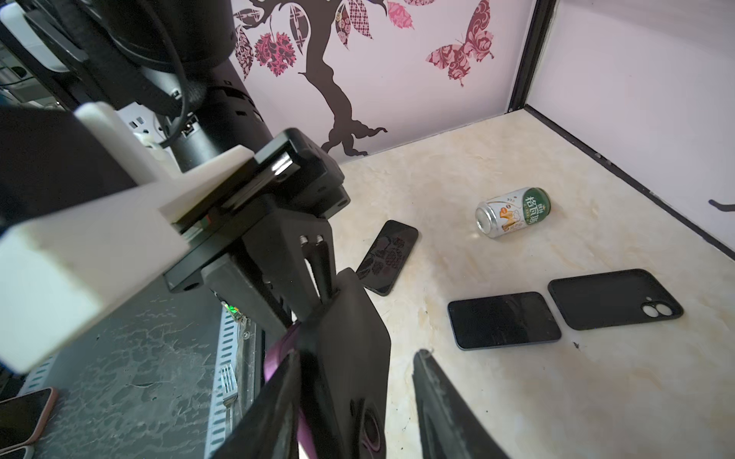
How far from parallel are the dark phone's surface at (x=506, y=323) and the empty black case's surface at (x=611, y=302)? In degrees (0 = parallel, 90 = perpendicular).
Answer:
2 deg.
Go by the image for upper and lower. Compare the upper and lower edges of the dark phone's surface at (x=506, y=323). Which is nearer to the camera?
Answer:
The lower edge.
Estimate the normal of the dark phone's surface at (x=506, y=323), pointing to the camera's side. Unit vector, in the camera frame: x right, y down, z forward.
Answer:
(-0.16, -0.64, -0.75)
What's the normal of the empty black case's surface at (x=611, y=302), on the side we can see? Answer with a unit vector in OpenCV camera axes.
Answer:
(-0.14, -0.62, -0.77)
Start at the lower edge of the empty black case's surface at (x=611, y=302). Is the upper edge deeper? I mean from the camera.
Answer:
Yes.
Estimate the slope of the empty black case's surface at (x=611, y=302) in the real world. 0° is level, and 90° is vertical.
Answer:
0 deg.
